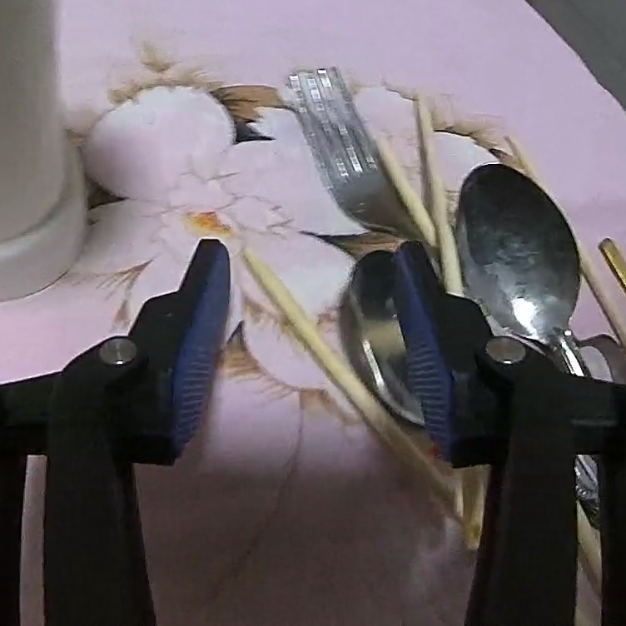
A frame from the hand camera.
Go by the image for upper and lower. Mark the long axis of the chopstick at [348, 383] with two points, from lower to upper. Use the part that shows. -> [459, 507] and [244, 250]
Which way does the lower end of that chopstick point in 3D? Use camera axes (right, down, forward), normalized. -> (0.61, 0.78, -0.16)
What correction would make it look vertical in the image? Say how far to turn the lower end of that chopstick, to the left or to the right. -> Turn it 40° left.
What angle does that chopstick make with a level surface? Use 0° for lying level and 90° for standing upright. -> 3°.
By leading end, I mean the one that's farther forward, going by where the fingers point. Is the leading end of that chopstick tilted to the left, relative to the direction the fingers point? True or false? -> True.
